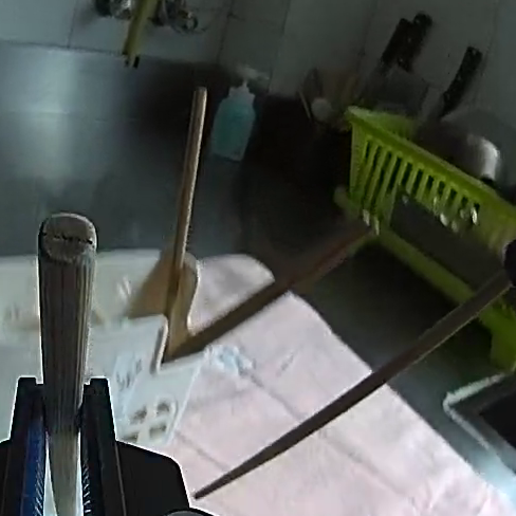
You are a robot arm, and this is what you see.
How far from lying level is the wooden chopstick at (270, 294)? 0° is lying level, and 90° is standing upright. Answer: 54°.
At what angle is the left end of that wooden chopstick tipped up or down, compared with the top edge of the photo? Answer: Down by 33°.
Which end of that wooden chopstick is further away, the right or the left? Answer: Left.
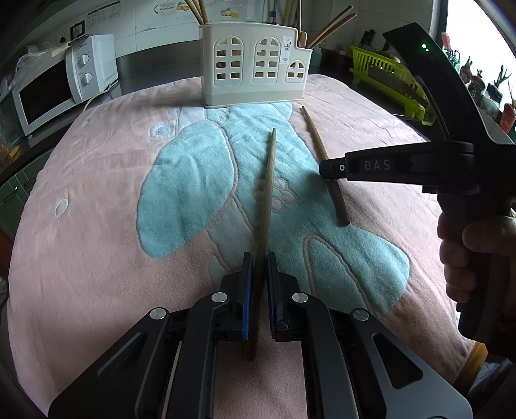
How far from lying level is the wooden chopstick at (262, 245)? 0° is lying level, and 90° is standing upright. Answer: 1°.
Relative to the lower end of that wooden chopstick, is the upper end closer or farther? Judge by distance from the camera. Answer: Farther.
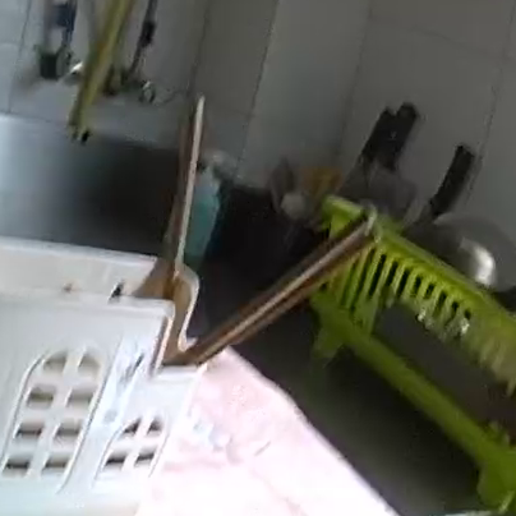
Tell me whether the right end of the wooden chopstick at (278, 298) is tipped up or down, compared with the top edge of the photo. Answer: Up.
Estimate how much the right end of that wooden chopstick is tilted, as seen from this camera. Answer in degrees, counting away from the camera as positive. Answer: -8
